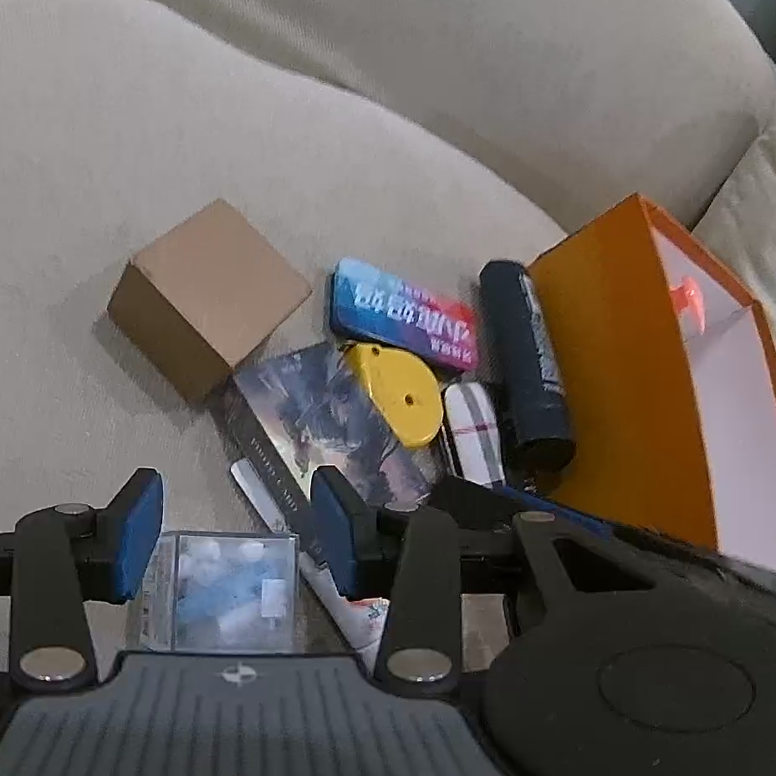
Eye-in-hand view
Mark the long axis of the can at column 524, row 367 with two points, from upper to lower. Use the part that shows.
column 491, row 261 and column 551, row 474
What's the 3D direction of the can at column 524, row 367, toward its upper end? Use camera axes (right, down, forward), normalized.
(-0.12, -0.84, 0.53)
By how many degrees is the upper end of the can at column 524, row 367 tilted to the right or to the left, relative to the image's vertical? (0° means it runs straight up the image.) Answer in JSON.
{"direction": "left", "degrees": 16}
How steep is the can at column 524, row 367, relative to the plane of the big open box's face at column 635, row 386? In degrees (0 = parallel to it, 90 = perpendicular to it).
3 deg
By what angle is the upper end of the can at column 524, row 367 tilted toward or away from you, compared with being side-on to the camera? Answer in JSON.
{"direction": "away", "degrees": 32}
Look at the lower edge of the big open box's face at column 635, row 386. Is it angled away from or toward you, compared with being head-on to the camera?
toward
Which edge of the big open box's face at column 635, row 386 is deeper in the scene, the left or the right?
left
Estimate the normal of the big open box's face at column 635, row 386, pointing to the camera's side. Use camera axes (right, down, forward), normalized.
(-0.78, -0.21, -0.59)
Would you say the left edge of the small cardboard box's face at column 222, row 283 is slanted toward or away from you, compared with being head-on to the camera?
toward
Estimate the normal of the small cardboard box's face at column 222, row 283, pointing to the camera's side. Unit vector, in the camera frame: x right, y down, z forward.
(0.60, -0.31, -0.74)
